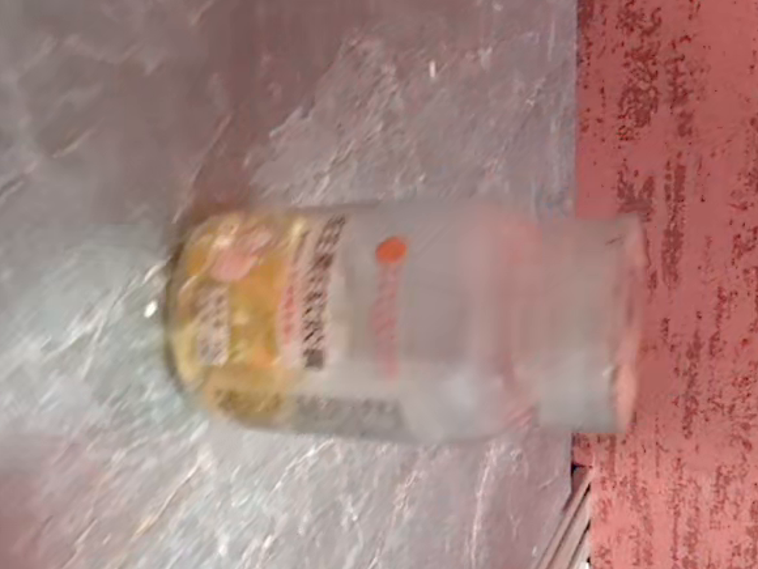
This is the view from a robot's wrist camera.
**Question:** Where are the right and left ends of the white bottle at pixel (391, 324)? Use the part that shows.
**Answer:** (640, 332) and (167, 317)

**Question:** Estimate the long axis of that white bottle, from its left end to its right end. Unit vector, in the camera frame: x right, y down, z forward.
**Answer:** (0.97, 0.02, -0.26)

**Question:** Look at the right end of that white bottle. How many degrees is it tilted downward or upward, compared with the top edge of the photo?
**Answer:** Down by 2°.

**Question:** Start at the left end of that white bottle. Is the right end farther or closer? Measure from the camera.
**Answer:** Closer.

